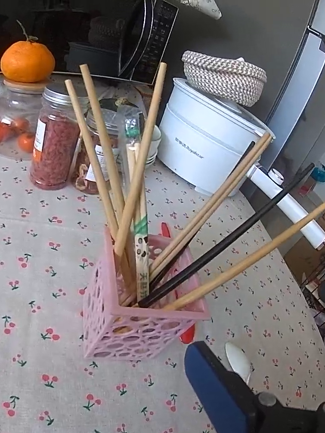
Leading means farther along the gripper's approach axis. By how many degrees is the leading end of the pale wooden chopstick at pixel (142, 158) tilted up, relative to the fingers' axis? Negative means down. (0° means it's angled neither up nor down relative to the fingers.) -74
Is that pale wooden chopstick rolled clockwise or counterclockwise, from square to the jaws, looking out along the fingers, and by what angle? clockwise by 10 degrees
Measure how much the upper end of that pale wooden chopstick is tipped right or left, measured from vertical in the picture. right by 13 degrees
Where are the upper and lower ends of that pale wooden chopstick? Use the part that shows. (163, 62) and (116, 256)
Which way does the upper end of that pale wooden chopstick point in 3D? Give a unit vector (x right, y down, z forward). x=0.30, y=-0.92, z=-0.24
